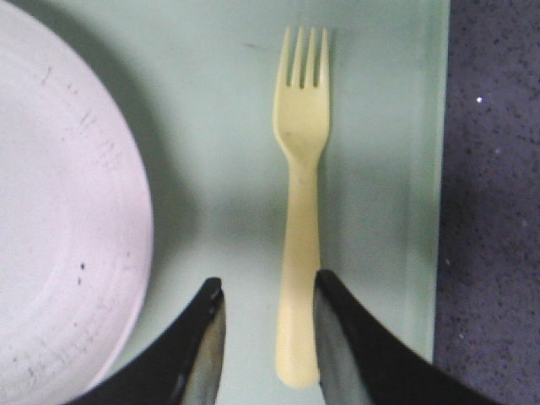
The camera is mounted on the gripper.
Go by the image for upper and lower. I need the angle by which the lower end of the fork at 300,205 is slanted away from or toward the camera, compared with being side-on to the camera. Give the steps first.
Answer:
Ends: lower 295,387; upper 306,27
Axis, upper to lower (right, down, forward): [-0.03, 1.00, 0.02]
Result: 1 degree away from the camera.
